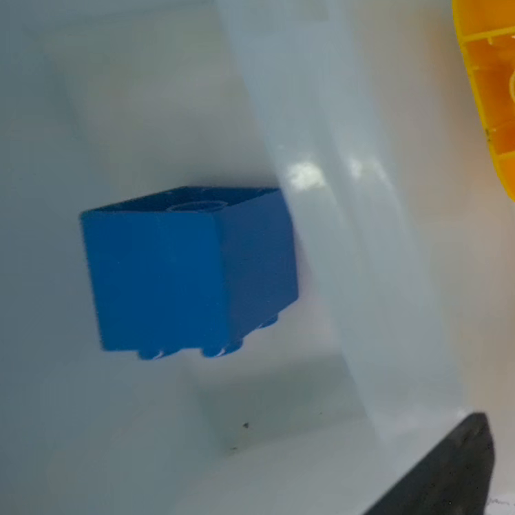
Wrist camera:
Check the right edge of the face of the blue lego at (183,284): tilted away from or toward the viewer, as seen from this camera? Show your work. Normal (right, down, forward): [-0.50, 0.29, -0.81]
Result: Toward
